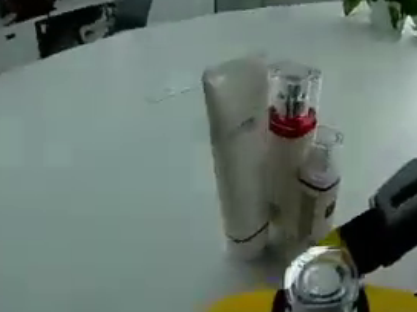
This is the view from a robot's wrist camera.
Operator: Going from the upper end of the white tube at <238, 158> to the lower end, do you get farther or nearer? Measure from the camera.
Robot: farther
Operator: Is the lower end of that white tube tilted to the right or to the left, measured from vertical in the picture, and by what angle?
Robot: 4° to the right
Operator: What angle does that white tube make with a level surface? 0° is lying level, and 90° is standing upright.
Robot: 88°
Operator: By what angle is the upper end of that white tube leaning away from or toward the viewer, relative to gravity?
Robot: 1° away from the viewer
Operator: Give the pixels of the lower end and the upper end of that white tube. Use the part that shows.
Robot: <249, 258> and <233, 58>
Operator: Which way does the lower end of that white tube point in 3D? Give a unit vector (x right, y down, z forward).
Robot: x=0.11, y=0.83, z=0.55
